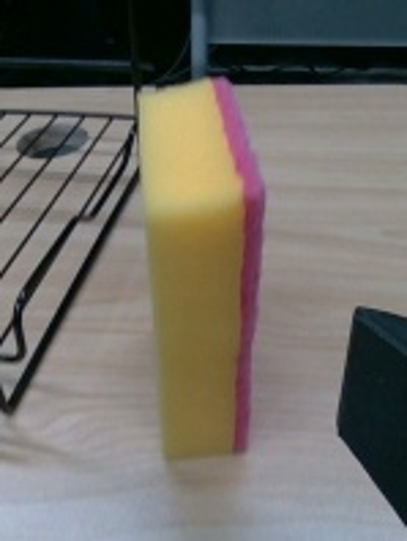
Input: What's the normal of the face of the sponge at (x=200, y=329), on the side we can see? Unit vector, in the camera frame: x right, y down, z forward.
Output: (0.11, 0.64, -0.76)
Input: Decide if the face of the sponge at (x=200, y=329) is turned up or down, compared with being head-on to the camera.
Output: down
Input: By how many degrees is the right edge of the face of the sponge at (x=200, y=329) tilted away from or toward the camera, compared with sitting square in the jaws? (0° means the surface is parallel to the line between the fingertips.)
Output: away by 1°
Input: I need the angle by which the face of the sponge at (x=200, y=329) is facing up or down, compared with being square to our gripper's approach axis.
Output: down by 27°
